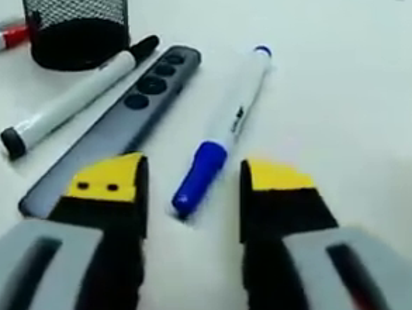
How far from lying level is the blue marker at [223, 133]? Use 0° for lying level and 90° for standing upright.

0°

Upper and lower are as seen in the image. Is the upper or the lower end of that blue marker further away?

Upper

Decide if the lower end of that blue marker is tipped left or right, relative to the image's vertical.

Left

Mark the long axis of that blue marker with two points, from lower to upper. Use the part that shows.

[179, 216] and [264, 46]

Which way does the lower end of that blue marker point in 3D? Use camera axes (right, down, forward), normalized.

[-0.37, 0.70, -0.61]

